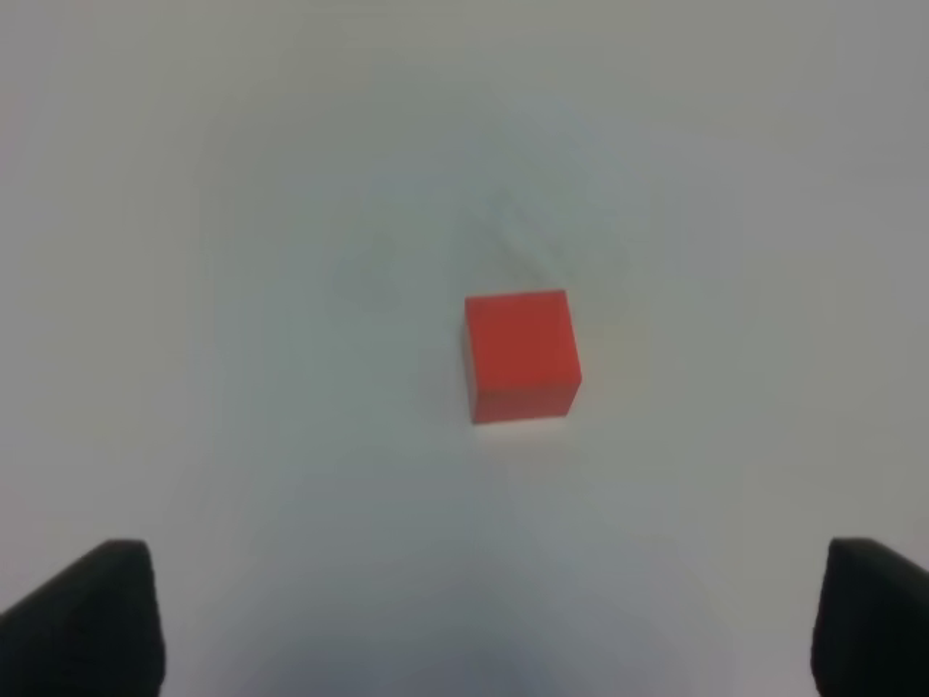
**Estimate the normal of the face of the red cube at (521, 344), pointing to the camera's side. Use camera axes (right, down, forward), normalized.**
(0.01, -0.42, -0.91)

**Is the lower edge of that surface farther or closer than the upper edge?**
closer

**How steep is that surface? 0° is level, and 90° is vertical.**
4°

